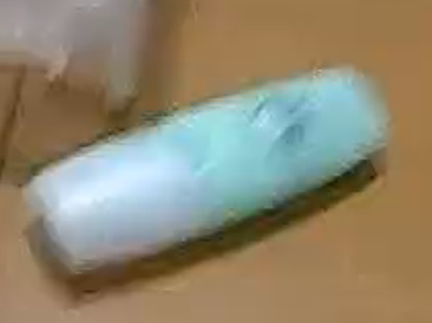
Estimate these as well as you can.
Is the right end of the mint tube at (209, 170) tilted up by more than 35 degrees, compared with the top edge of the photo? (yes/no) no
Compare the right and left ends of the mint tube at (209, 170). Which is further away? right
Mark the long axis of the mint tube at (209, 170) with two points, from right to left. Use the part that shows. (381, 102) and (35, 235)
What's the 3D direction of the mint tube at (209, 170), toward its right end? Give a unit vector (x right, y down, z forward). [0.86, -0.32, 0.39]
